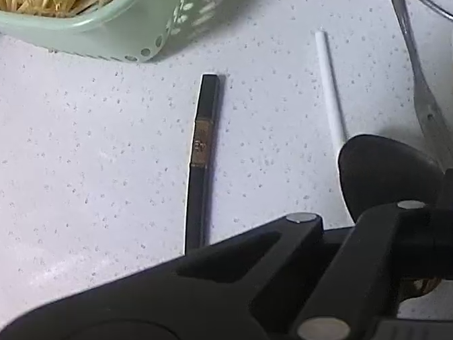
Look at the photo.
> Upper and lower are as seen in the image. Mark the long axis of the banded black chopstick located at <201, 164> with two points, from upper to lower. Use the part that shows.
<213, 73> and <195, 254>
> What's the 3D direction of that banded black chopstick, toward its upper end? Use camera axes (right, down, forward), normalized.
(0.10, -0.95, 0.28)
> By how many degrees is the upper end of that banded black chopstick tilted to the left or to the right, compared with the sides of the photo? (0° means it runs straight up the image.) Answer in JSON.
{"direction": "right", "degrees": 6}
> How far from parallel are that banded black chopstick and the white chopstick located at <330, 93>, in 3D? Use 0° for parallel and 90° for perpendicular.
11 deg
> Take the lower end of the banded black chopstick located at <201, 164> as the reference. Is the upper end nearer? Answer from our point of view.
nope
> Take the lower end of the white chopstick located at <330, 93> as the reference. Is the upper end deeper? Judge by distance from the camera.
yep
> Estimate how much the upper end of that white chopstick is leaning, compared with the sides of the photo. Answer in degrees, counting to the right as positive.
-10
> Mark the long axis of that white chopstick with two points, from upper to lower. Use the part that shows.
<320, 30> and <342, 156>
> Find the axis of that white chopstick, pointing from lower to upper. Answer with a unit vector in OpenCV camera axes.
(-0.08, -0.93, 0.35)
